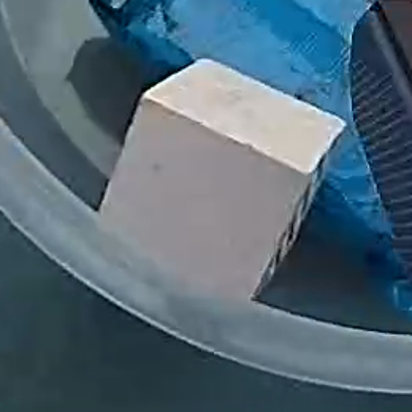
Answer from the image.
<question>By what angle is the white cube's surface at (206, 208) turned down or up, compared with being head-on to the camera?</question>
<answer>14° down</answer>
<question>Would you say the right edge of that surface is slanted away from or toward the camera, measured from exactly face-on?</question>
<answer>toward</answer>
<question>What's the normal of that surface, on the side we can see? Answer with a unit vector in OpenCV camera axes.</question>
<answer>(-0.27, 0.23, -0.93)</answer>
